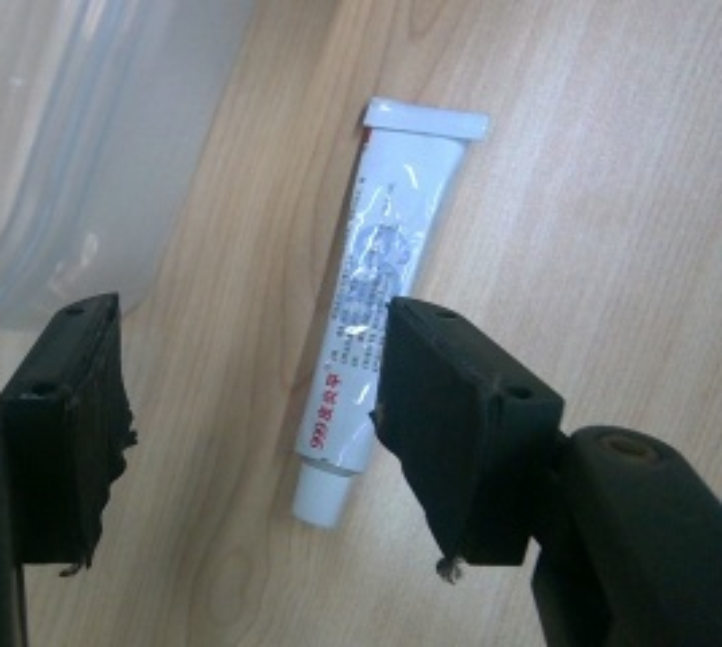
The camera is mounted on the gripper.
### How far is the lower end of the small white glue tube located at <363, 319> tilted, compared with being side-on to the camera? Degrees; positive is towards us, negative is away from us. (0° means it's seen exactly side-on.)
10

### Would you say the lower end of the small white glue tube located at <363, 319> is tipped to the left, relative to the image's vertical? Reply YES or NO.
YES

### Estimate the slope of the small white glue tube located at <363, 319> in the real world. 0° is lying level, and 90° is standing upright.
7 degrees

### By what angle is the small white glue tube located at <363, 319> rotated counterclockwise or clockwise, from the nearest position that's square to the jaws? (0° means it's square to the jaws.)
Clockwise by 17 degrees

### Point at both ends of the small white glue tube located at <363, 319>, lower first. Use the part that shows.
<310, 523> and <418, 105>

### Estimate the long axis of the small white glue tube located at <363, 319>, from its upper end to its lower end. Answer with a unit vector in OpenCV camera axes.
(-0.24, 0.96, -0.15)

